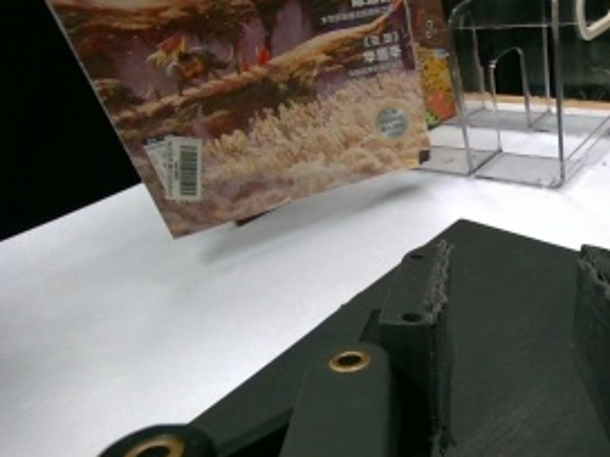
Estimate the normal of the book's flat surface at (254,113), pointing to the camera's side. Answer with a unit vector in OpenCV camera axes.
(0.20, 0.33, -0.92)
